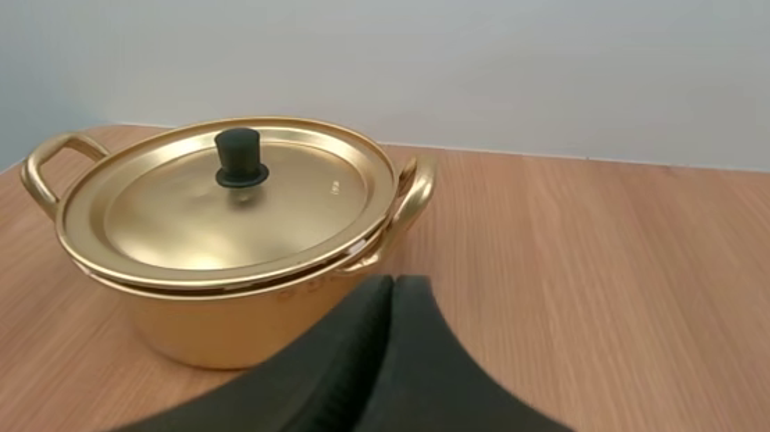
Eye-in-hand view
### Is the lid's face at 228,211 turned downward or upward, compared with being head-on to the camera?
up

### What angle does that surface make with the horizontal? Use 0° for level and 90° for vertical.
2°

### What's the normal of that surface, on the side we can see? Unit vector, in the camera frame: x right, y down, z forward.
(-0.04, -0.82, -0.57)

